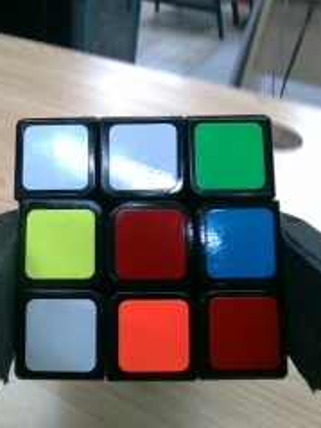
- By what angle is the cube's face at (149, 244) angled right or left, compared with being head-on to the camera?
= Right by 3°
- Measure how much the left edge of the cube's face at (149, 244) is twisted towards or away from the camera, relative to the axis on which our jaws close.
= Away by 3°
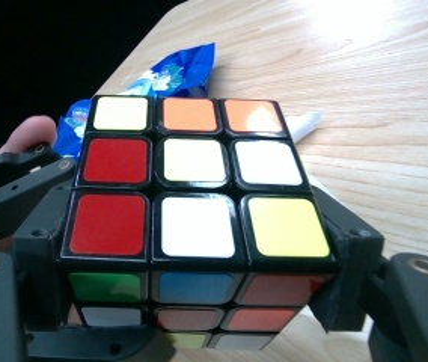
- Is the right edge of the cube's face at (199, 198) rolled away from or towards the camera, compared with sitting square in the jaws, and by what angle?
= Away by 2°
